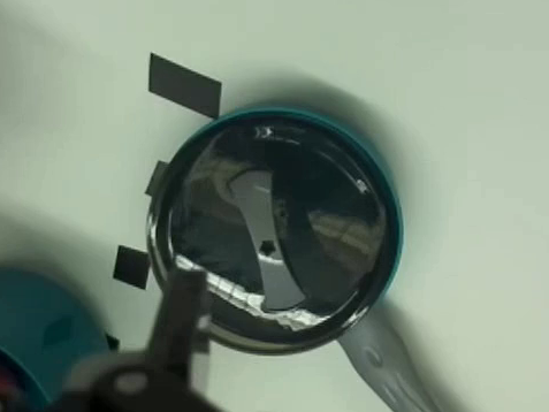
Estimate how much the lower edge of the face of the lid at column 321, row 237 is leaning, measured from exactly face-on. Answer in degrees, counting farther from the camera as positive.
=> 16
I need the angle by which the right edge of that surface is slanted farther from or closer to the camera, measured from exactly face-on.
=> 0 deg
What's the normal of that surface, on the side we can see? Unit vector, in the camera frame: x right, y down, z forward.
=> [-0.05, 0.23, -0.97]
